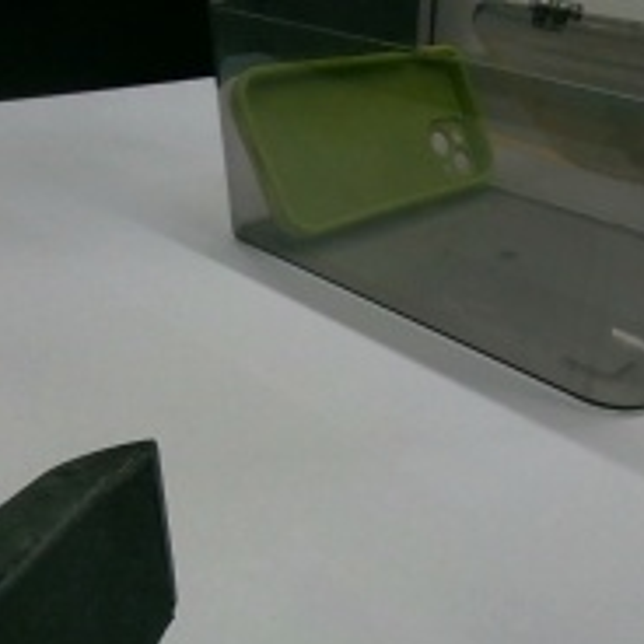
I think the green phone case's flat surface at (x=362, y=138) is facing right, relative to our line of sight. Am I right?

No

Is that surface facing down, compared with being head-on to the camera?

Yes

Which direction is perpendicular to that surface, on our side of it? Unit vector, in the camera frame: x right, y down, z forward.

x=-0.76, y=0.34, z=-0.56

